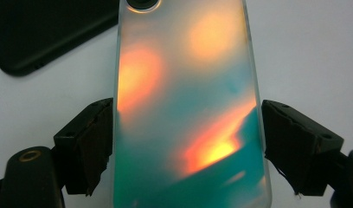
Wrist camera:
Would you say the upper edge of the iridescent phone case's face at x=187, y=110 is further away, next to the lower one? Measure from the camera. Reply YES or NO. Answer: YES
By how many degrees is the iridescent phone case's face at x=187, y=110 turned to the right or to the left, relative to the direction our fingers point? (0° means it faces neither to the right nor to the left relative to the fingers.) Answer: 3 degrees right
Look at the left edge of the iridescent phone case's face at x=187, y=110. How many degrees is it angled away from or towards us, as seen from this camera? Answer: 8 degrees towards
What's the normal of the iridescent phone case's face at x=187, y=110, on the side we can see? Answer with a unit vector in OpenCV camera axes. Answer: (0.08, -0.22, -0.97)
